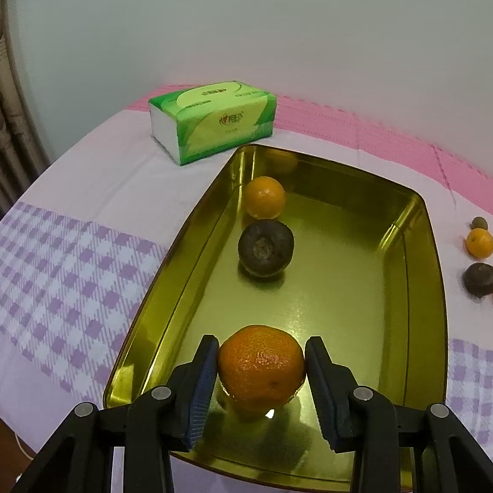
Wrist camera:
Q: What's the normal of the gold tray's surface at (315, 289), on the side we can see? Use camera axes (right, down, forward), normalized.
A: x=0.04, y=-0.61, z=-0.79
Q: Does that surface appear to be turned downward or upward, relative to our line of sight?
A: upward
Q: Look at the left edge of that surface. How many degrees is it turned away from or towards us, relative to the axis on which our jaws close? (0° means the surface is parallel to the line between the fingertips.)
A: towards us by 4°
